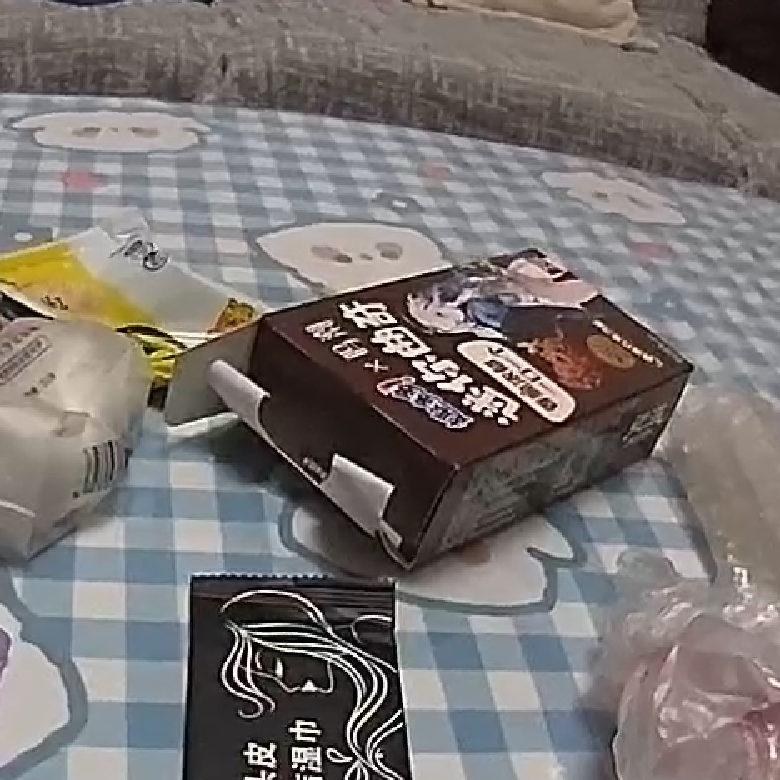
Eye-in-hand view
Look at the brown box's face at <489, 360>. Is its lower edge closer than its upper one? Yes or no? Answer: yes
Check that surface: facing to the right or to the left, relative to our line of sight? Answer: to the right
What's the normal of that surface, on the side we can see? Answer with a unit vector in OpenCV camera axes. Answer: x=0.24, y=-0.81, z=-0.54
